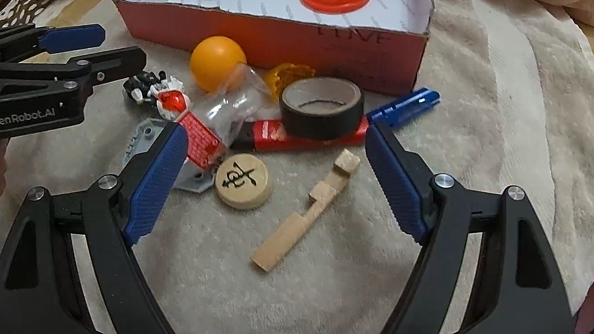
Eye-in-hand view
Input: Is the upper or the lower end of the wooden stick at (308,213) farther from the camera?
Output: the upper end
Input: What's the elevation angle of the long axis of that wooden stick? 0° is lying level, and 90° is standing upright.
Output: 5 deg
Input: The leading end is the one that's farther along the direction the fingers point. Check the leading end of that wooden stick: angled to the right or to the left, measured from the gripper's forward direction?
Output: to the right
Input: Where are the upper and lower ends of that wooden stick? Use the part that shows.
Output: (355,155) and (257,267)
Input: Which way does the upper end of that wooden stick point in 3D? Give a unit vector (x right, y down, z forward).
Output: (0.63, -0.70, 0.34)
